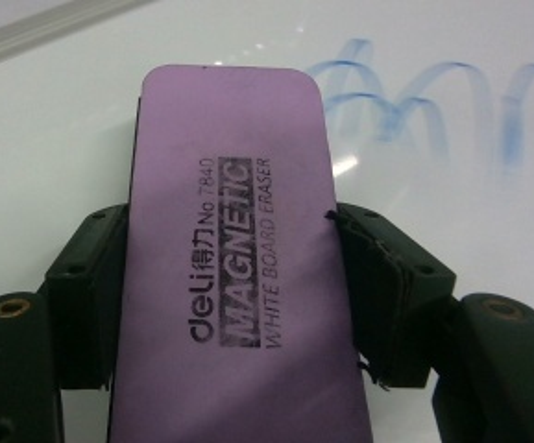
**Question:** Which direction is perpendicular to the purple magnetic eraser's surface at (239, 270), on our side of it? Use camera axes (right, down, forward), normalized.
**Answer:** (0.22, -0.37, -0.90)

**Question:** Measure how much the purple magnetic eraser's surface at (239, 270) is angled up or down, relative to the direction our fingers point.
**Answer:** up by 40°

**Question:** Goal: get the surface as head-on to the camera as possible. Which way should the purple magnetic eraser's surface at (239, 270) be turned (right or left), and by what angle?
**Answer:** turn it left by 9°

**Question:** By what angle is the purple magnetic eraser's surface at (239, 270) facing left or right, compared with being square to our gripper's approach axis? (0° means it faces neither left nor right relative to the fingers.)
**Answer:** right by 3°

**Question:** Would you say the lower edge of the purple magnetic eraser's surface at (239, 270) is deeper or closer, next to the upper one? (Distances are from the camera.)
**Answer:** closer

